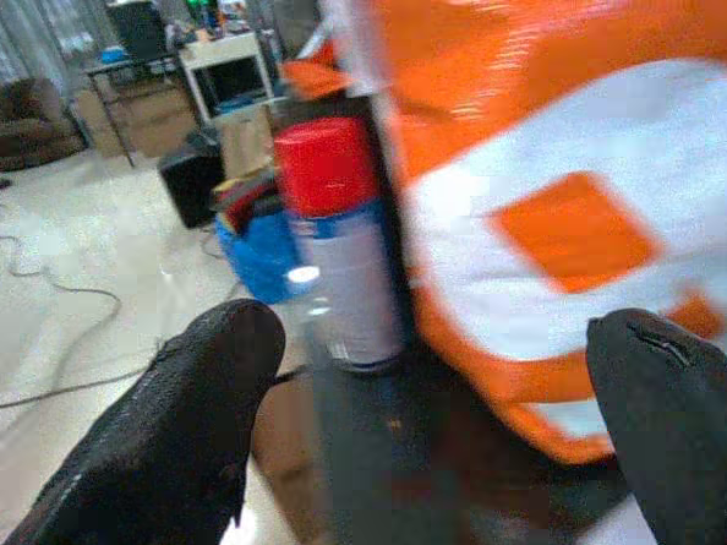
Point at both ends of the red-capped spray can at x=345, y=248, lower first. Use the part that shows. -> x=373, y=371 and x=316, y=120
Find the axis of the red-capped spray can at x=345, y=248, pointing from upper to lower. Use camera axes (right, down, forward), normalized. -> (0.17, 0.81, 0.56)
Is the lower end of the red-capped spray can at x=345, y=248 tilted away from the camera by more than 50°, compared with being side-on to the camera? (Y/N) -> N
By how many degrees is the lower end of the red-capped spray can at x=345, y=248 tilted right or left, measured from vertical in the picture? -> Right by 13°.
